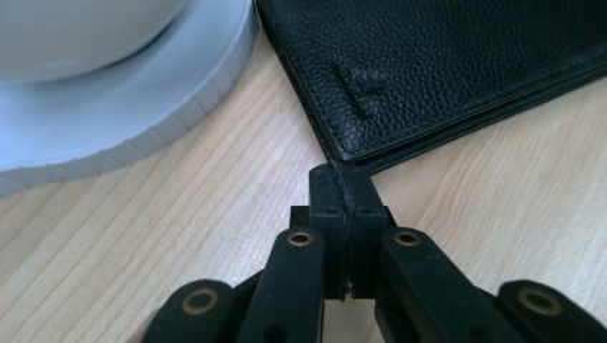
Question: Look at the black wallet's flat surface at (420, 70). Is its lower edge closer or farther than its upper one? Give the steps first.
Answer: Normal (right, down, forward): [-0.03, -0.32, -0.95]
Result: Closer

